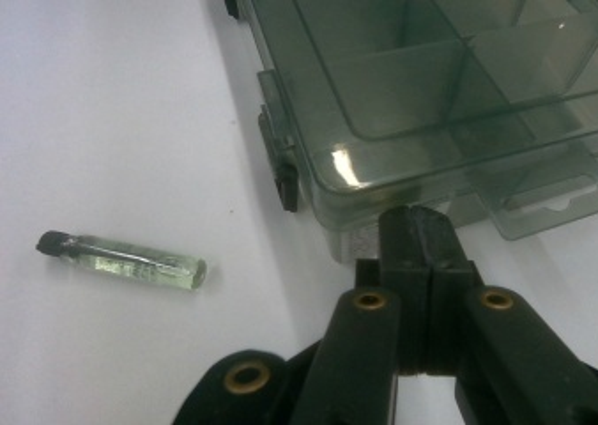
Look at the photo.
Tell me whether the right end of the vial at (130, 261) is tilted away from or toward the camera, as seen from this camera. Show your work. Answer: Ends: right (204, 279); left (39, 239)
Axis, left to right (right, down, forward): (0.96, 0.23, -0.18)
Result: Toward the camera
